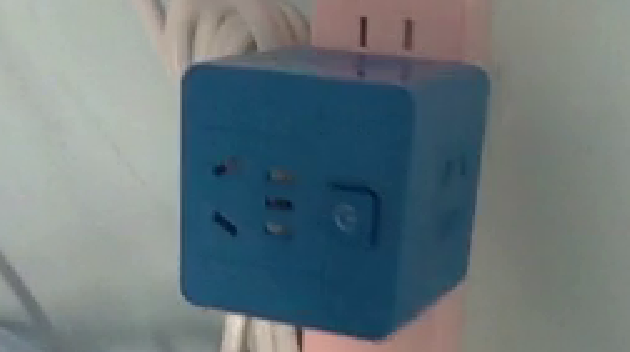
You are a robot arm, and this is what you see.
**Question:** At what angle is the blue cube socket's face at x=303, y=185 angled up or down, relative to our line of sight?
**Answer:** 8° down

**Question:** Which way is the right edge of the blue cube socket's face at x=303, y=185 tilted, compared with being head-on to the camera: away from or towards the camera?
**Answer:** Towards

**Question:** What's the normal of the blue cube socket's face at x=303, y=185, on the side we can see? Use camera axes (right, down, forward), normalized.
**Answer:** (-0.41, 0.12, -0.91)

